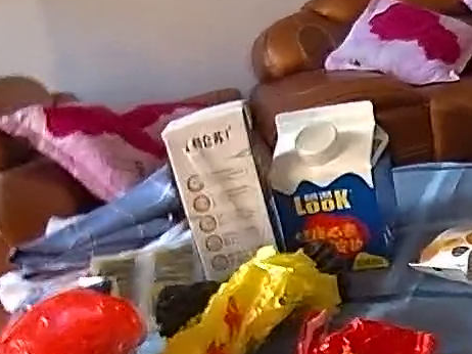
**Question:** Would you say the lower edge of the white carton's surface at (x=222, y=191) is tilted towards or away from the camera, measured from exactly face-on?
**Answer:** Away

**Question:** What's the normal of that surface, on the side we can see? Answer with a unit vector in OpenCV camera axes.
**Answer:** (-0.06, 0.27, -0.96)

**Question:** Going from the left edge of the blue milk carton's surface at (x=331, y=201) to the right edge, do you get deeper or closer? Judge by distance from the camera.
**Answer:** Closer

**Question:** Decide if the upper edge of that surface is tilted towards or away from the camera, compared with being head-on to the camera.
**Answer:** Towards

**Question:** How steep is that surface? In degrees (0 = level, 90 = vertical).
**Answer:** 88 degrees

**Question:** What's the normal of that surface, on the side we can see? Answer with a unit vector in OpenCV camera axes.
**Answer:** (-0.33, 0.31, -0.89)

